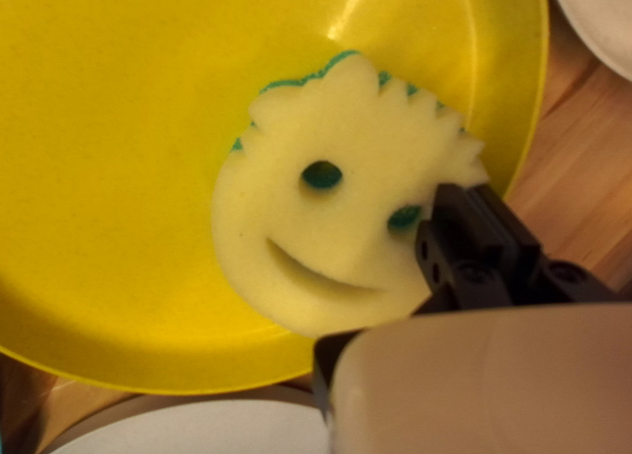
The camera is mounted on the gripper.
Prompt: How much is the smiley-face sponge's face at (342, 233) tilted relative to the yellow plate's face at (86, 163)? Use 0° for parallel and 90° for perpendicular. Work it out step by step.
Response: Normal (right, down, forward): [0.09, 0.39, -0.91]
Other normal: [0.25, 0.50, -0.83]
Result: 12 deg

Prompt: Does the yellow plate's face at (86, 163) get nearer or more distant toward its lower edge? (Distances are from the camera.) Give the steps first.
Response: Normal (right, down, forward): [0.25, 0.50, -0.83]
Result: more distant

